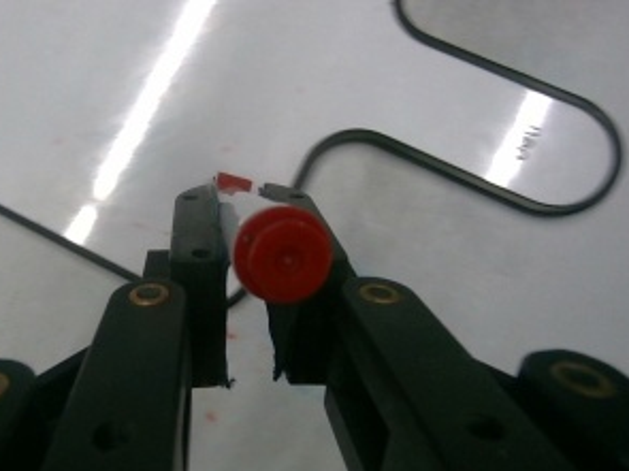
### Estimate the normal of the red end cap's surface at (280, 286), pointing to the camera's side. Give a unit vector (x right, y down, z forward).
(0.30, 0.20, -0.93)

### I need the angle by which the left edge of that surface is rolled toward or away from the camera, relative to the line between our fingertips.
toward the camera by 6 degrees

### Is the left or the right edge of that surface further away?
the right edge

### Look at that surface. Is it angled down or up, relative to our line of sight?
down

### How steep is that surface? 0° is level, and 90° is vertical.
20 degrees

